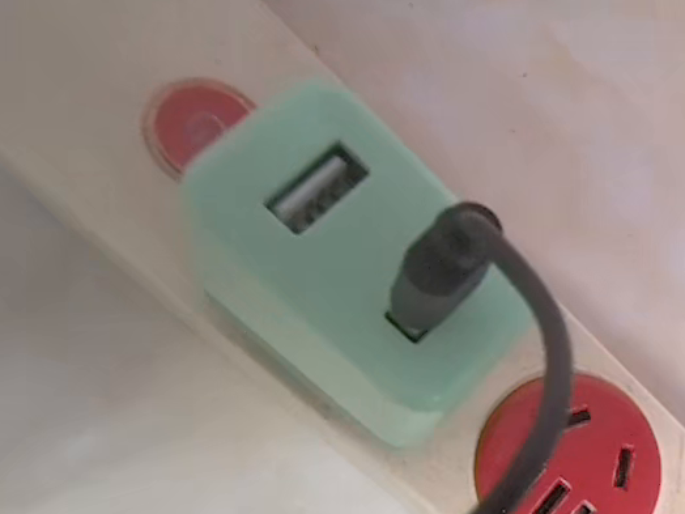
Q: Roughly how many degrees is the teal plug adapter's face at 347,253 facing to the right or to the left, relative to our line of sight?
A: 1 deg left
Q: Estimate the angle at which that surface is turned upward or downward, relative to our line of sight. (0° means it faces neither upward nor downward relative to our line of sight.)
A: 15 deg up
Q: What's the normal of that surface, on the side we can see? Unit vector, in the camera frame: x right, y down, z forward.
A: (-0.01, -0.25, -0.97)
